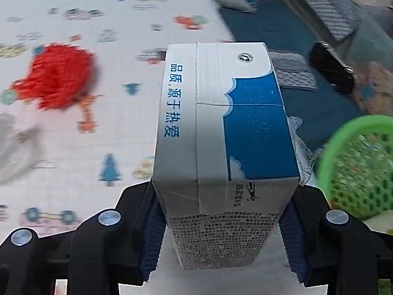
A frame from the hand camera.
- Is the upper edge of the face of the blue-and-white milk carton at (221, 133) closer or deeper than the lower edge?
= Deeper.
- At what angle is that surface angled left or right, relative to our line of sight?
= 0°.
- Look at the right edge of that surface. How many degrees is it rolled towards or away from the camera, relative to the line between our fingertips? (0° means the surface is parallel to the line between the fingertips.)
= 1° towards.
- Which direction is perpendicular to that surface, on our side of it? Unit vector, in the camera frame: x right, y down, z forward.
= x=-0.06, y=-0.53, z=-0.85
